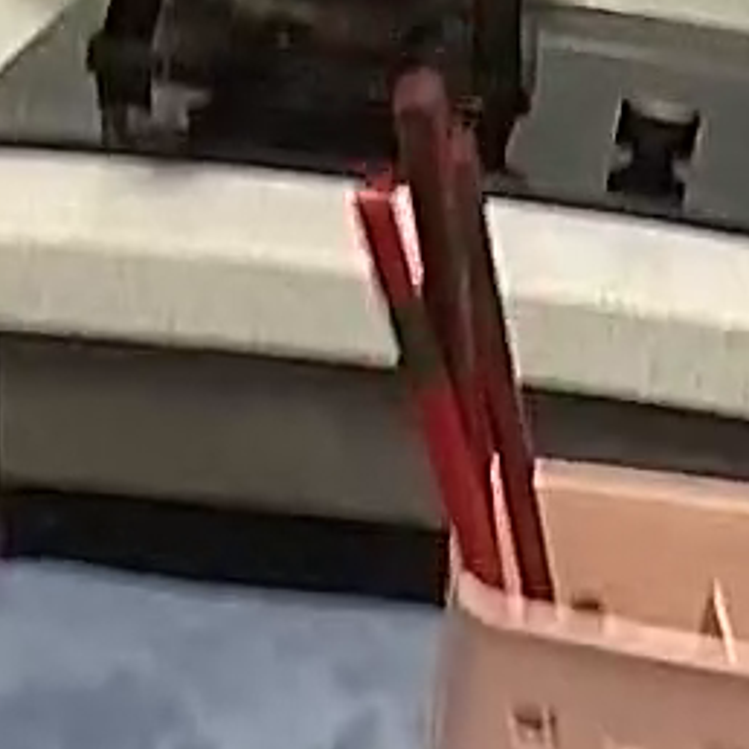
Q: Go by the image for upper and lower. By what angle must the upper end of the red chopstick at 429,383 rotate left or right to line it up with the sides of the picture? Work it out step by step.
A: Ends: upper 367,179; lower 492,588
Result: turn it right by 17°
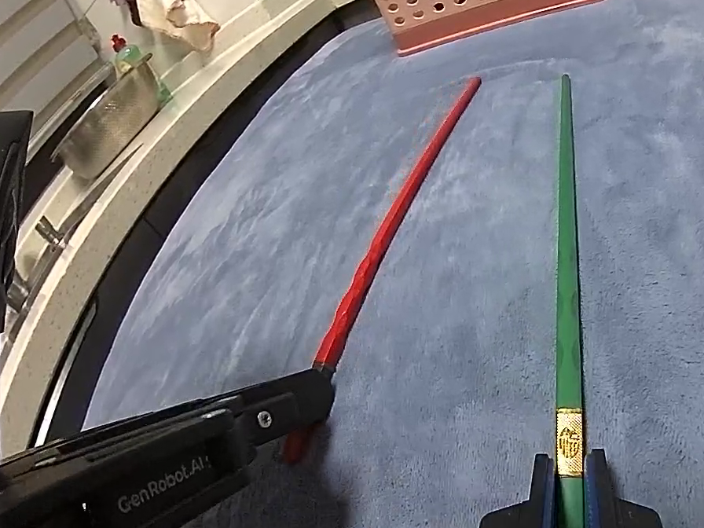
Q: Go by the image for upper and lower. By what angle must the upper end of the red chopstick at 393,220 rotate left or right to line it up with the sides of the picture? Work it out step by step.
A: Ends: upper 478,77; lower 322,371
Result: turn it left by 28°
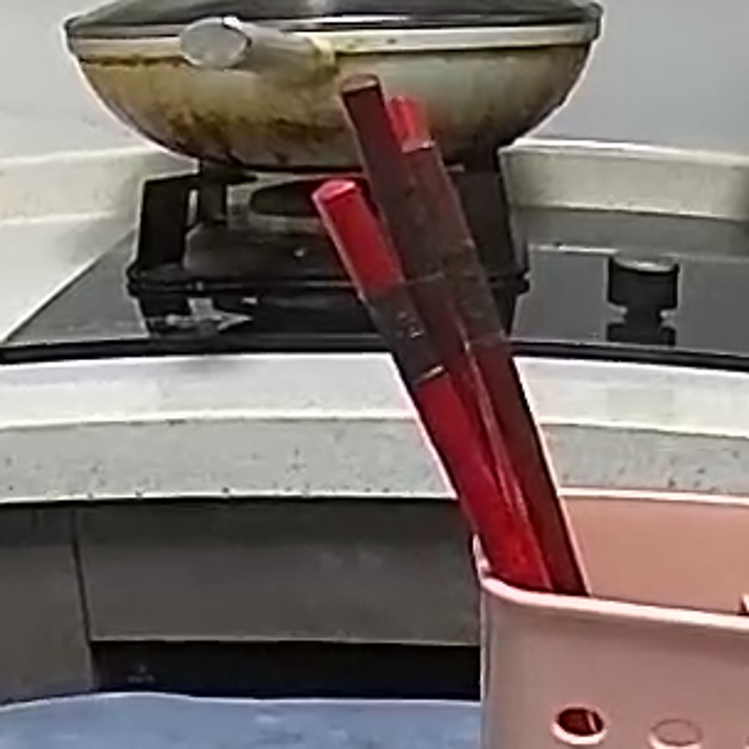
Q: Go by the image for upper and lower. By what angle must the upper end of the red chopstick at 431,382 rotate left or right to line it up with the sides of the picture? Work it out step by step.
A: Ends: upper 327,179; lower 527,591
Result: turn it right by 26°
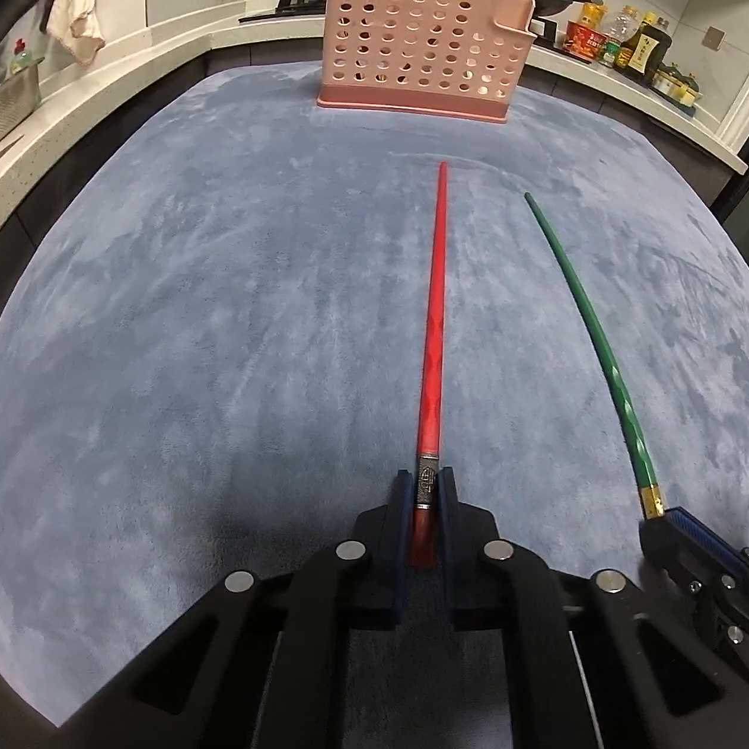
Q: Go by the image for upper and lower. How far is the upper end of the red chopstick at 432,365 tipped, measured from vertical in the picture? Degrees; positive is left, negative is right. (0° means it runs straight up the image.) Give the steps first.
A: Ends: upper 443,162; lower 420,568
Result: -3
